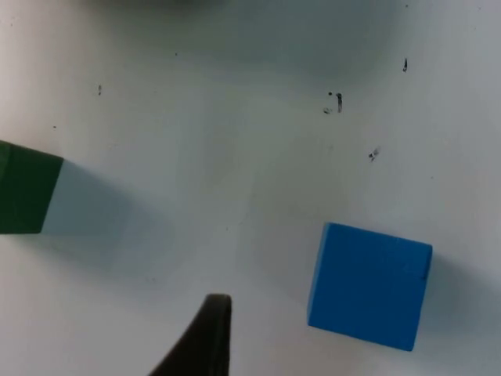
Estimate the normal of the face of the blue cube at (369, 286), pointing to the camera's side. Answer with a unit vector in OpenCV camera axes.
(-0.13, -0.11, -0.99)

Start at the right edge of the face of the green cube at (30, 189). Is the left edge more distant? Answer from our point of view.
nope

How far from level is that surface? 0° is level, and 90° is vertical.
90°

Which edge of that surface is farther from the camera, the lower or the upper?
lower

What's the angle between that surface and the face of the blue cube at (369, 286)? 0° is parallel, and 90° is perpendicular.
90°

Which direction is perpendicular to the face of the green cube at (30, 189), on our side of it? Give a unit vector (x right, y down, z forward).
(0.95, 0.28, -0.15)

